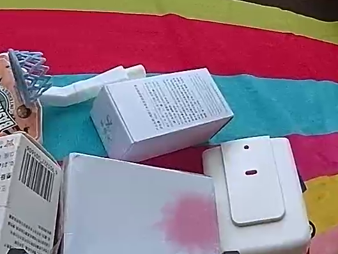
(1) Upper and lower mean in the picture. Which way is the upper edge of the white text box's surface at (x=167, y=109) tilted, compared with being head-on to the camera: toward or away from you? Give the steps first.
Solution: Normal (right, down, forward): (0.43, -0.49, -0.76)
Result: away
